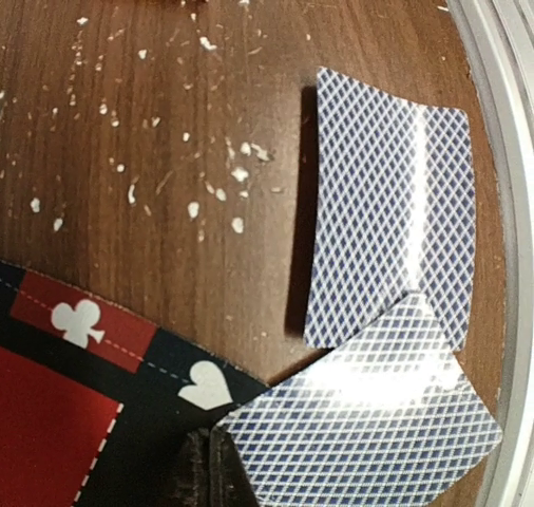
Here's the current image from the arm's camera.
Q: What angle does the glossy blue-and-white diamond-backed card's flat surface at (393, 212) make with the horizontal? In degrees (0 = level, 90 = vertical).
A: 6 degrees
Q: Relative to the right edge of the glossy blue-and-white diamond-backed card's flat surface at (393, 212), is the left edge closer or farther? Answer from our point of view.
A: closer
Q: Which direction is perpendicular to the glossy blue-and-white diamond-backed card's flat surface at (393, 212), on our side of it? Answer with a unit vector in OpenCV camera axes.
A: (0.10, -0.04, -0.99)
